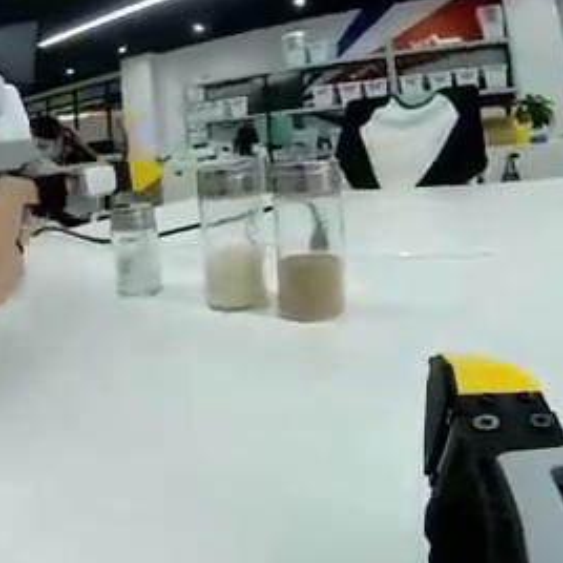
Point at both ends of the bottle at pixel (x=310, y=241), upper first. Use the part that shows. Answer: (x=306, y=161) and (x=311, y=322)
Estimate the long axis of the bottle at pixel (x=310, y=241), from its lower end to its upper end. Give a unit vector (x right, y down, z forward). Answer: (-0.04, -0.96, -0.29)
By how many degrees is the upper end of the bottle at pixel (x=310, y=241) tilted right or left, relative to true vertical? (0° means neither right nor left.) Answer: right by 1°
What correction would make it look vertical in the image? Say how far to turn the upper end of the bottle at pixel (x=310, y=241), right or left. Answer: turn it right by 2°
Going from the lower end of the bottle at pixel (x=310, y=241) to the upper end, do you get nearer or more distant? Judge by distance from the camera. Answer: nearer
